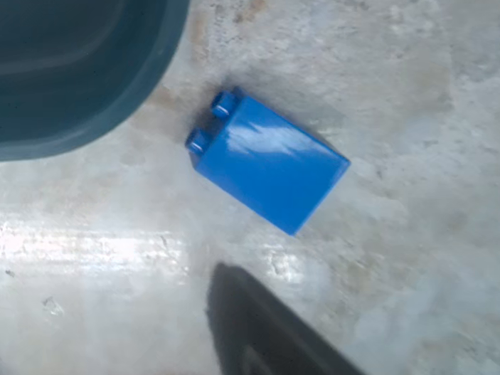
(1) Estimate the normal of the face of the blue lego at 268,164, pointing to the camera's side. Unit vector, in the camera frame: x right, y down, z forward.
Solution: (0.17, 0.37, -0.91)
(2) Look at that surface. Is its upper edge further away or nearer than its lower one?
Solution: Nearer
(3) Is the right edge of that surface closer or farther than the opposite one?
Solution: Farther
